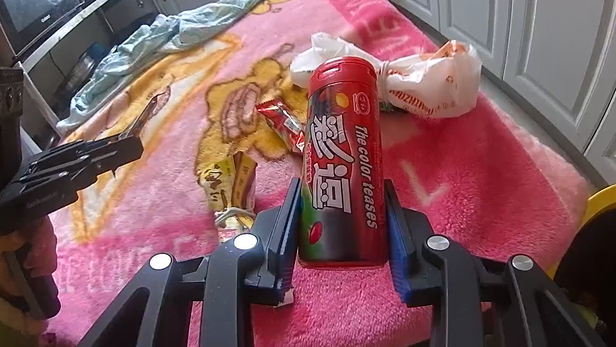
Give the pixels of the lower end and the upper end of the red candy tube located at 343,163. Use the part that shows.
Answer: 341,269 and 344,56
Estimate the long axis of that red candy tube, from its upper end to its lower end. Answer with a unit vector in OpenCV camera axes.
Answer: (-0.07, 0.93, -0.35)
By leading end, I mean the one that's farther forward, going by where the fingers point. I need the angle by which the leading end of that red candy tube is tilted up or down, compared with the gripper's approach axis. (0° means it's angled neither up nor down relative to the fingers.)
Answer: 43 degrees up
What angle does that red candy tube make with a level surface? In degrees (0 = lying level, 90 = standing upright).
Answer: 12 degrees
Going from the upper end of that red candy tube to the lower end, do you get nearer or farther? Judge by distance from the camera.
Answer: nearer
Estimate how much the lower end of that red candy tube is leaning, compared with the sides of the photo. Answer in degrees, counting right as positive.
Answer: -1
